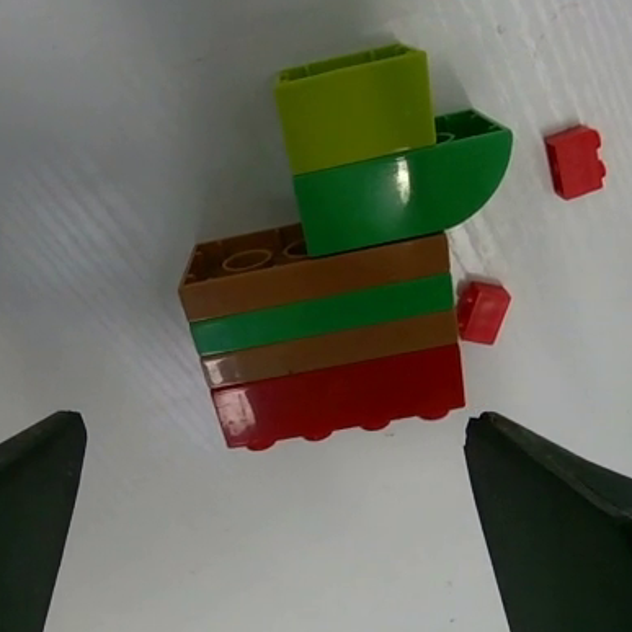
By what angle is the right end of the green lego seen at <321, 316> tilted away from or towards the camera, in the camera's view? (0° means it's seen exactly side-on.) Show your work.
Ends: right <453, 289>; left <193, 343>
Axis, left to right (right, down, forward): (0.98, -0.20, -0.05)
Result: towards the camera by 2 degrees
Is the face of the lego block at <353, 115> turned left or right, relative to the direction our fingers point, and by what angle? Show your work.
Normal (right, down, forward): (0.05, 0.40, -0.92)
Fingers: (-0.04, -0.74, 0.67)
Result: left by 1 degree
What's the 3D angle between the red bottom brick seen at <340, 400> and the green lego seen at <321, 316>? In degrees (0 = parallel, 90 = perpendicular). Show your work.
Ends: left <217, 423>; right <465, 377>
Axis, right to left (right, down, forward): (-0.98, 0.19, 0.04)
Other ends: right <453, 289>; left <193, 343>
Other axis, left to right: (0.98, -0.20, -0.05)
Result: 1 degree
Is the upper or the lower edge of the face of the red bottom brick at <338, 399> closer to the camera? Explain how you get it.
Normal (right, down, forward): (0.04, 0.42, -0.91)
Result: the upper edge
